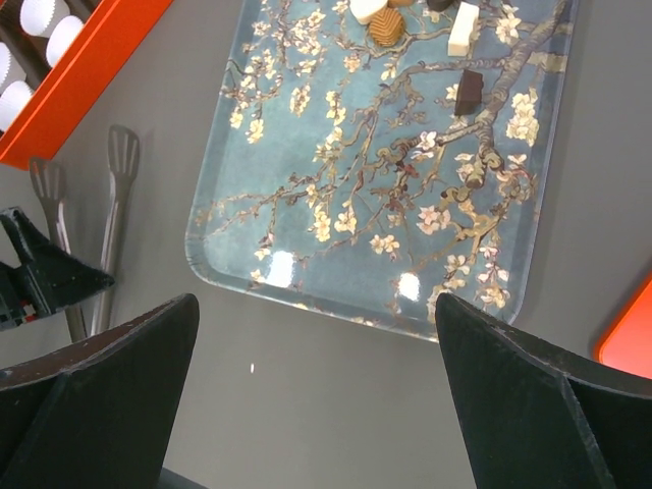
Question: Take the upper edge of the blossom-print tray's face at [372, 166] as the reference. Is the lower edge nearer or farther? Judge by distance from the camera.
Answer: Nearer

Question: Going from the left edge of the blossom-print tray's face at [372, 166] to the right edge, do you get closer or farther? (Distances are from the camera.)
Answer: Closer

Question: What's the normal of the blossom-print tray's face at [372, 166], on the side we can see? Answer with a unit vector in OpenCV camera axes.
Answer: x=-0.36, y=-0.15, z=-0.92

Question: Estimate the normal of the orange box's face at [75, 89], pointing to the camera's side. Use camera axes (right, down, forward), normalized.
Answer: x=0.64, y=0.69, z=-0.33

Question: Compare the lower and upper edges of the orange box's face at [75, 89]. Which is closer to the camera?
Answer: Upper

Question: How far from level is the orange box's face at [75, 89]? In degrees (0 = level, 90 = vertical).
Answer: 88°

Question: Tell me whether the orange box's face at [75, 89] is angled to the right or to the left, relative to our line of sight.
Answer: Right

